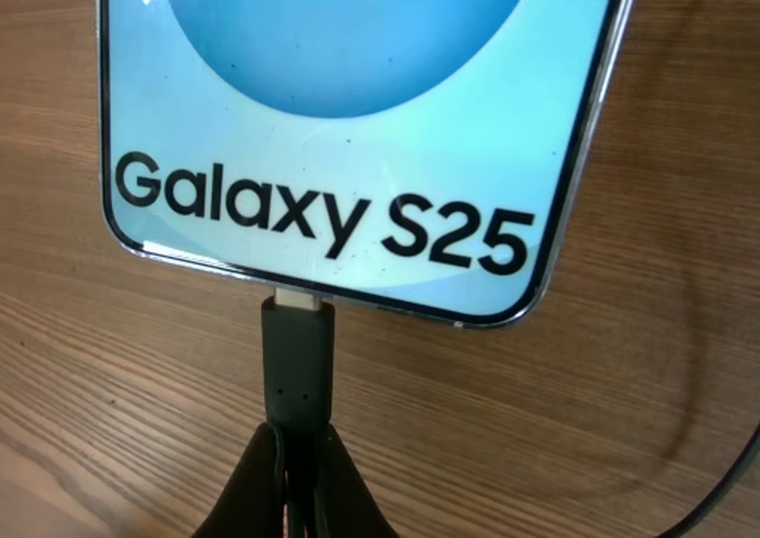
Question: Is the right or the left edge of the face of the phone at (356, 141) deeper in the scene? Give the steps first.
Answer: Normal (right, down, forward): x=-0.11, y=0.23, z=-0.97
Result: Left.

